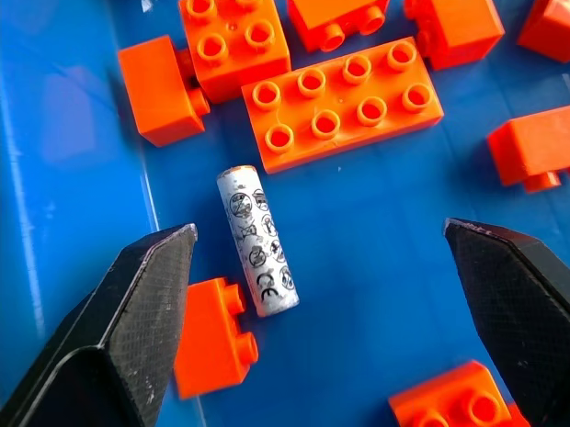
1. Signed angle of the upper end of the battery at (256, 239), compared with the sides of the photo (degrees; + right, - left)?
-17
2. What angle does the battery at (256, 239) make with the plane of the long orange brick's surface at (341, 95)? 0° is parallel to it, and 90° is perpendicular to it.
4 deg
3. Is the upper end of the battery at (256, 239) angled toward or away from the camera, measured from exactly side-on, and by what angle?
7 deg away
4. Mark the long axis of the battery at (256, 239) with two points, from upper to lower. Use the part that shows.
(234, 167) and (280, 312)
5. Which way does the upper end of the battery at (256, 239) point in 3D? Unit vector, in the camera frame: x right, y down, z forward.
[-0.31, -0.94, 0.17]
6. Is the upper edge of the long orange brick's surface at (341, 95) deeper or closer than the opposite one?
deeper
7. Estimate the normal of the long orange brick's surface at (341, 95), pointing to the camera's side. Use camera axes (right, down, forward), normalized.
[-0.05, -0.10, -0.99]
